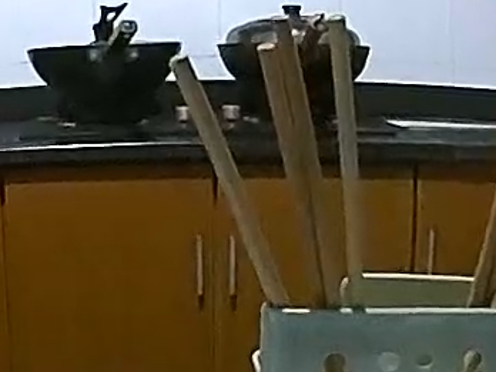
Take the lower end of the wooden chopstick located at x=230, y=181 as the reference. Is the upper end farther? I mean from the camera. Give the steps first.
Ends: upper x=177, y=57; lower x=281, y=308
Axis, lower to upper (right, down, forward): [-0.33, -0.85, -0.42]
Result: No.
